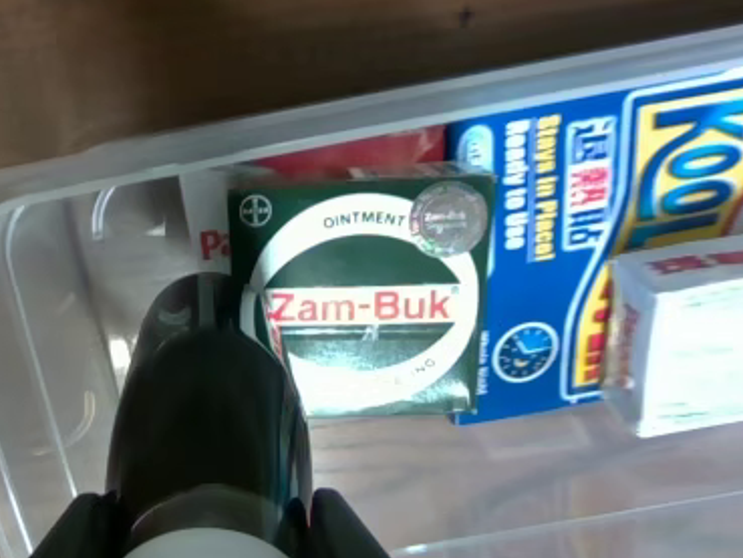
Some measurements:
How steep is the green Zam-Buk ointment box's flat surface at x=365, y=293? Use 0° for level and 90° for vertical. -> 2 deg.
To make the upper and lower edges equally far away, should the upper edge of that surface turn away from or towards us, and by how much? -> Turn it away from us by 20 deg.
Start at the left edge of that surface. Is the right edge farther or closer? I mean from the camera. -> Farther.
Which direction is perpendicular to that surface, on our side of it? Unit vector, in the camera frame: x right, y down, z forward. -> (0.24, 0.32, -0.92)
